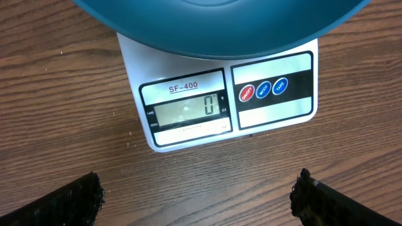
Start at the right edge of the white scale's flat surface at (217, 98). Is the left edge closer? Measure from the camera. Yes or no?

Yes

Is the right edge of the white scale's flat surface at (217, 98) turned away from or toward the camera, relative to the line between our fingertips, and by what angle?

Away by 6°

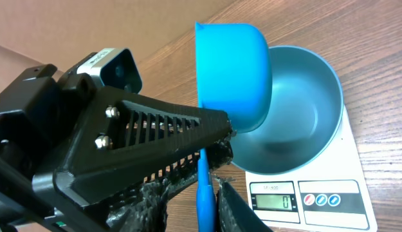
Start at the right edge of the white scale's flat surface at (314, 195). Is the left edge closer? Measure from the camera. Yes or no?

No

